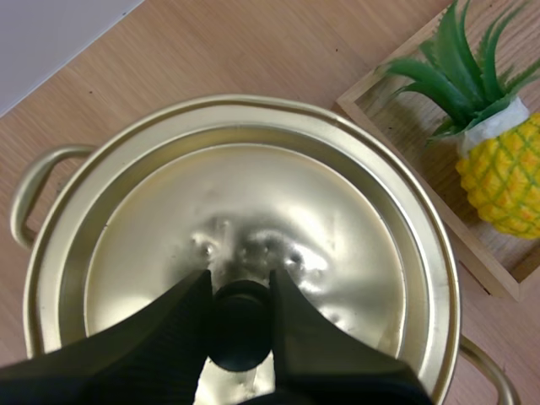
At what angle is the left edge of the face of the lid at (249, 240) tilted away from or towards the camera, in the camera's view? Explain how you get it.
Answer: Normal (right, down, forward): x=0.00, y=-0.01, z=-1.00
Result: 4 degrees away
